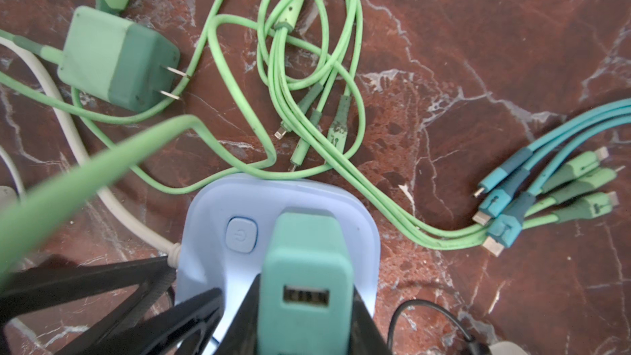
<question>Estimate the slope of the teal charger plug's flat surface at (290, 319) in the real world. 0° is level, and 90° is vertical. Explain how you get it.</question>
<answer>Normal (right, down, forward): x=0.04, y=0.06, z=-1.00
Up: x=0.02, y=0.12, z=-0.99
Result: 4 degrees</answer>
